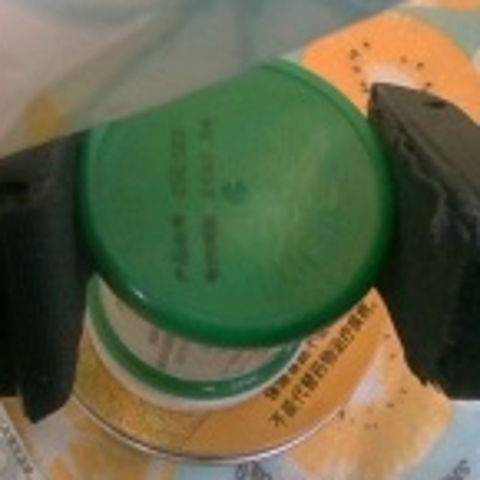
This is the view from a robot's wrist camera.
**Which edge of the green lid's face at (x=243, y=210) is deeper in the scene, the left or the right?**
right

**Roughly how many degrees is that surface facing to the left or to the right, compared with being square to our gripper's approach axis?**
4 deg right

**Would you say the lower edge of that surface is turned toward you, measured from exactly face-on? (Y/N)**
Y

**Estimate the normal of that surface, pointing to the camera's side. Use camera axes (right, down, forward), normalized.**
[0.13, -0.34, -0.93]

